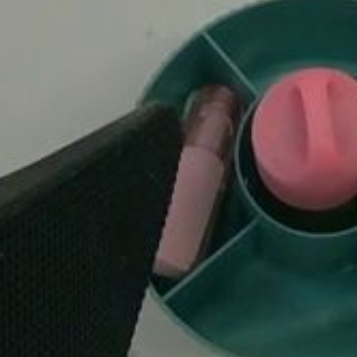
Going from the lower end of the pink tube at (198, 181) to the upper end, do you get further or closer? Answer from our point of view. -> further
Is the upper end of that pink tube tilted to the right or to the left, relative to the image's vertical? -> right
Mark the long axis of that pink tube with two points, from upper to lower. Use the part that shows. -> (219, 85) and (177, 280)
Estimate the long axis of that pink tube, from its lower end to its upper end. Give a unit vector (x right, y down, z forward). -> x=0.17, y=-0.89, z=0.42
